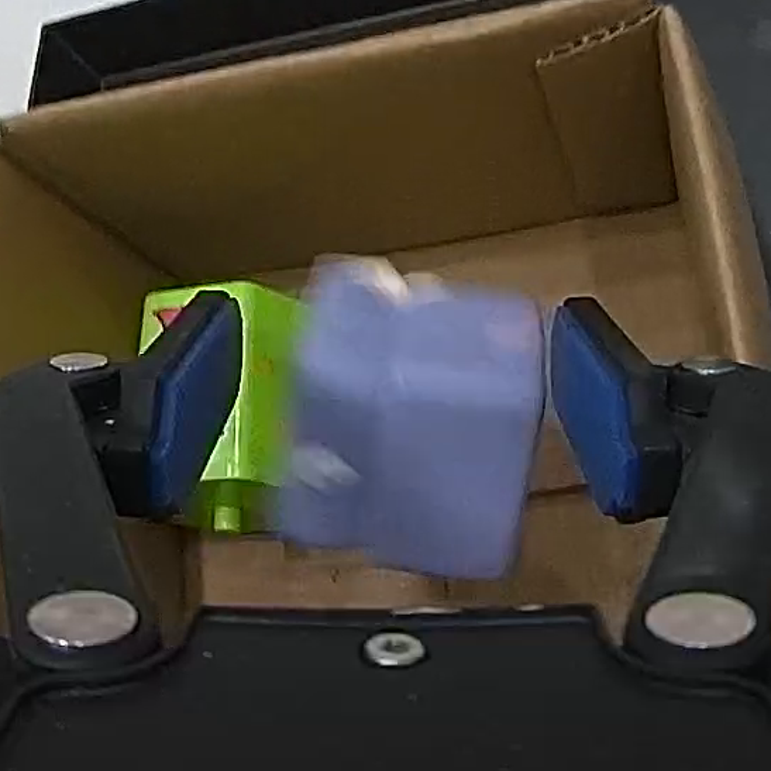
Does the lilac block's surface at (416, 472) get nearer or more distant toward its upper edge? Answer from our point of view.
Nearer.

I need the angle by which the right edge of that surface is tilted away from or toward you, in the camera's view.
Toward by 8°.

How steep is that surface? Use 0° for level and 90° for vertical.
22°.

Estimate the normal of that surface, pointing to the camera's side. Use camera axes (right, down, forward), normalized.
(-0.16, 0.13, -0.98)

